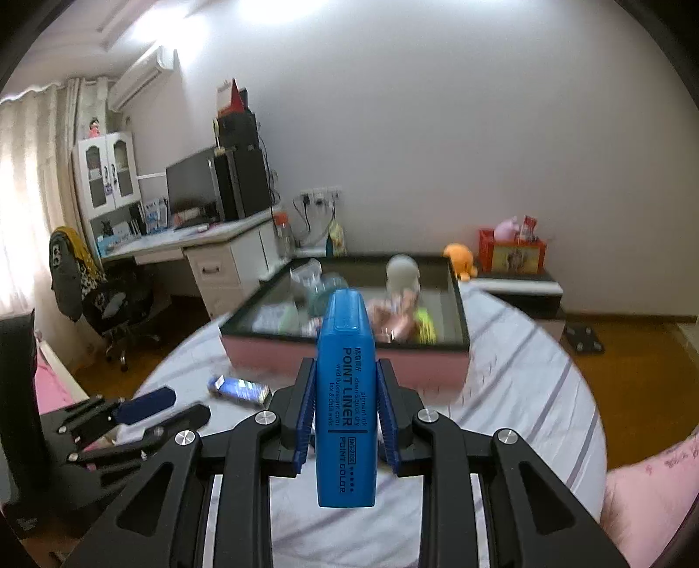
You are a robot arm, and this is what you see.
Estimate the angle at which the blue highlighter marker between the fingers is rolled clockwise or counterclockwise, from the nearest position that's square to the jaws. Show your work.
Ends: upper x=350, y=288; lower x=344, y=508
Axis, lower to upper (right, down, forward): [0.02, -0.86, 0.51]
Fingers: [-0.02, -0.20, 0.98]
Result: 2 degrees CW

